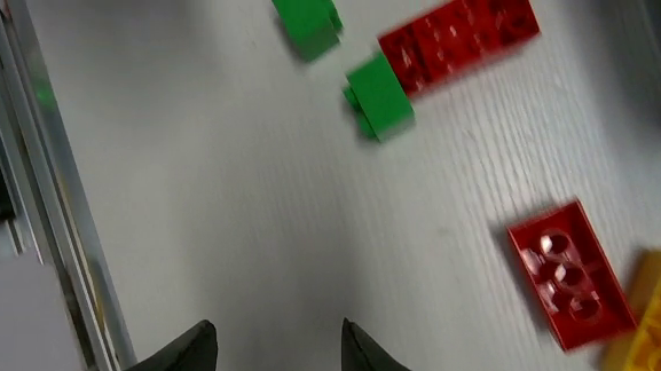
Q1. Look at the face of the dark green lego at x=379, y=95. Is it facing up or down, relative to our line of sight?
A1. Up

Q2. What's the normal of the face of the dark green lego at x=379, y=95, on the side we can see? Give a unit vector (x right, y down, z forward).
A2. [-0.22, -0.07, -0.97]

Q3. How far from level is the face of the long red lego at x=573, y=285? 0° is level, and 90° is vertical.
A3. 5 degrees

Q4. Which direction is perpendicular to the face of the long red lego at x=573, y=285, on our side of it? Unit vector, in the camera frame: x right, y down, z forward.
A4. [-0.27, -0.05, -0.96]

